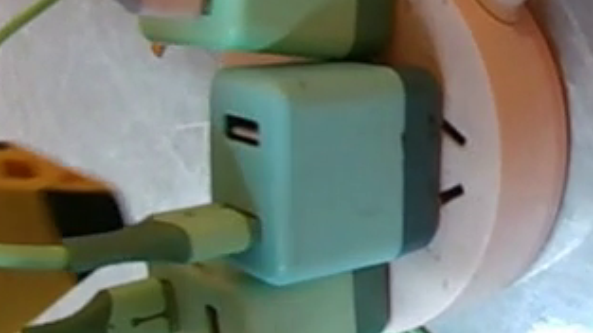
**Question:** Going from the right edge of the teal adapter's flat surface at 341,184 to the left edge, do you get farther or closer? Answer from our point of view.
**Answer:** Closer

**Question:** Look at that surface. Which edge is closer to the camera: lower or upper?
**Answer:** Upper

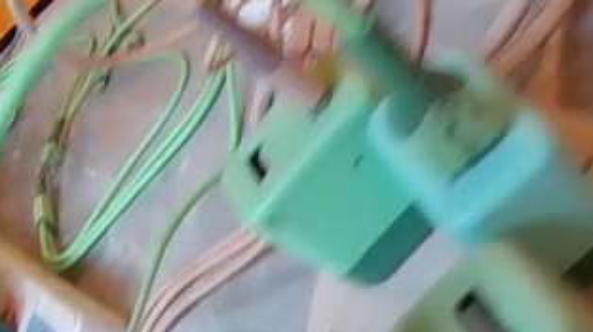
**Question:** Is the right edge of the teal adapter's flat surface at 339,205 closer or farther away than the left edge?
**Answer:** Farther away

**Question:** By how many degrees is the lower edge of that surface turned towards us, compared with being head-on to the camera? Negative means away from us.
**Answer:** -38

